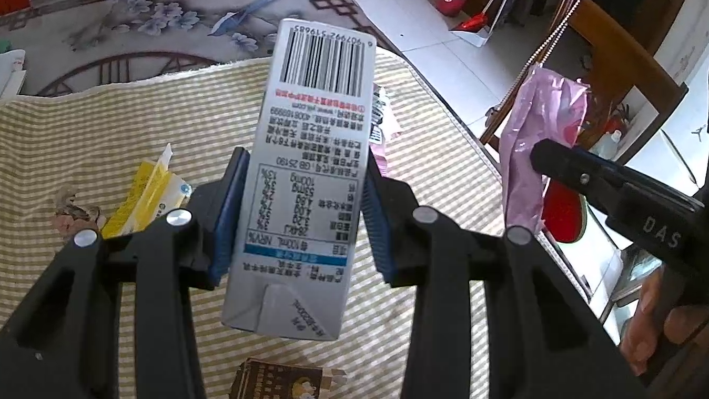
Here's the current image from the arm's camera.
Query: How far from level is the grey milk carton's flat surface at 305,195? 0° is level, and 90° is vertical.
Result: 23 deg.
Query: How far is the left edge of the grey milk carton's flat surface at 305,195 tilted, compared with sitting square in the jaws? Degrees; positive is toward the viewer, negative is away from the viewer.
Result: 6
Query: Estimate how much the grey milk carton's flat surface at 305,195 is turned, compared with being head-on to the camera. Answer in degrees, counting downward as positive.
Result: -2
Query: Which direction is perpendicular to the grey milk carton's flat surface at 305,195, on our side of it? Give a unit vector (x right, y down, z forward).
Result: x=0.27, y=-0.03, z=-0.96
